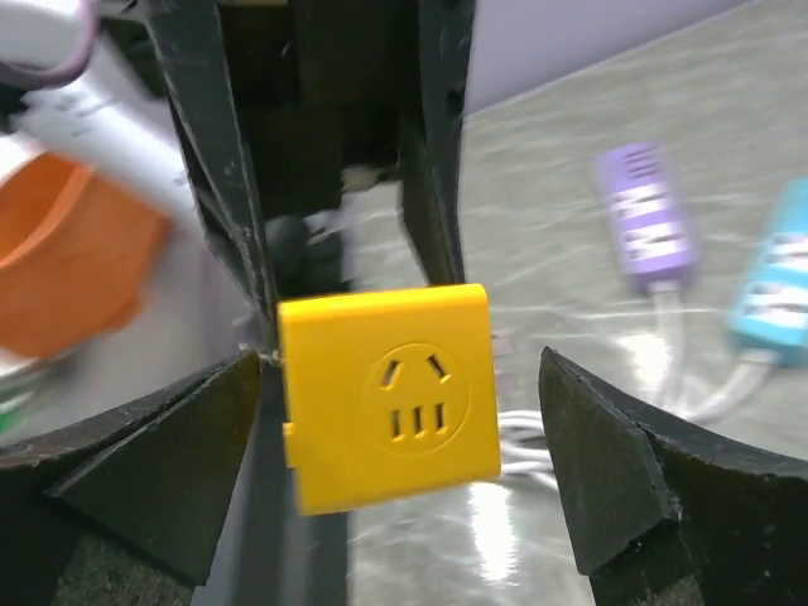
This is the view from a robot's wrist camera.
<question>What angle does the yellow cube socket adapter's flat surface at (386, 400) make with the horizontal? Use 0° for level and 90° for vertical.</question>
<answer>52 degrees.</answer>
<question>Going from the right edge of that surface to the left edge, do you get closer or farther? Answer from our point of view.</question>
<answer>Closer.</answer>
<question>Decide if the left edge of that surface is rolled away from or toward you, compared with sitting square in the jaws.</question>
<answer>Toward.</answer>
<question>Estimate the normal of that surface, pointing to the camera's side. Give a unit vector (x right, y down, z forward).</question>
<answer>[0.23, 0.02, -0.97]</answer>
